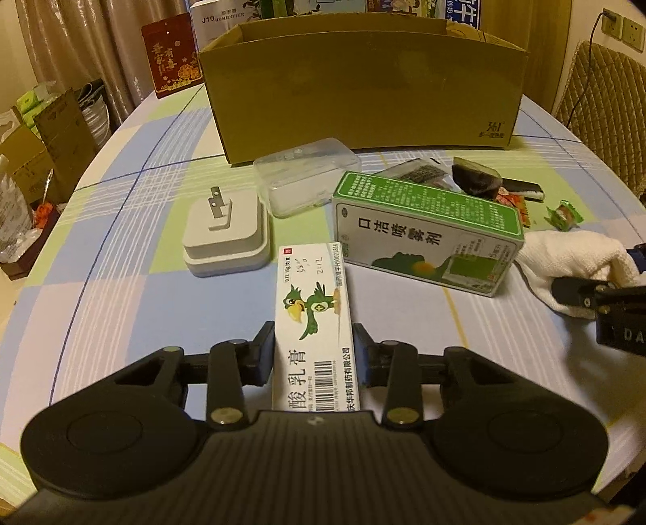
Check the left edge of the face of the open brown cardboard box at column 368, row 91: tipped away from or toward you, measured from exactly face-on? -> Toward me.
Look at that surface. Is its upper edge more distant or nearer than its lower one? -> Nearer.
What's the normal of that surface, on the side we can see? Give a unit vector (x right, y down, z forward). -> (0.10, 0.79, -0.60)
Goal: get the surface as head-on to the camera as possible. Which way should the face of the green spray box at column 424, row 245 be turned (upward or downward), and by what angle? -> Turn it upward by 43 degrees.
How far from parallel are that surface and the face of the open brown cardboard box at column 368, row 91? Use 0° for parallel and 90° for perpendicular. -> 26 degrees.
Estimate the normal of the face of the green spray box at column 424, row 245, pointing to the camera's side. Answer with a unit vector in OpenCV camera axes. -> (-0.35, 0.71, -0.61)
